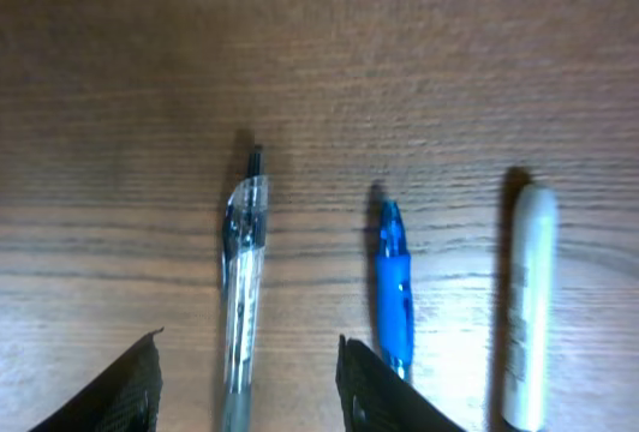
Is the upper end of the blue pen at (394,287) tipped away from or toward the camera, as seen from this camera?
Toward the camera.

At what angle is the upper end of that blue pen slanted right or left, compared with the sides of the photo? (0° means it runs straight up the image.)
3 deg left.

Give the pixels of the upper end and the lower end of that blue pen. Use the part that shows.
(389,200) and (399,380)

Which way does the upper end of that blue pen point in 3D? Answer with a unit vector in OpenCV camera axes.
x=-0.09, y=-0.97, z=-0.21

